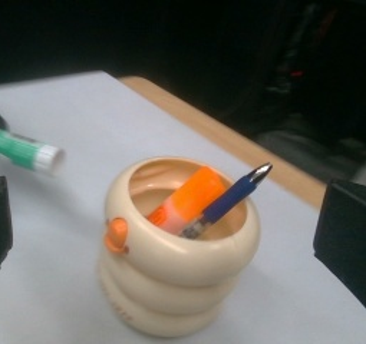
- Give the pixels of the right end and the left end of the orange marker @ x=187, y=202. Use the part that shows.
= x=218, y=176 and x=157, y=228
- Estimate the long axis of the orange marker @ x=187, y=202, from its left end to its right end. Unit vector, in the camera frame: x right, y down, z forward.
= (0.73, -0.67, -0.11)
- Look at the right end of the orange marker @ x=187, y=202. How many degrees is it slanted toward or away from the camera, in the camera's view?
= 9° toward the camera
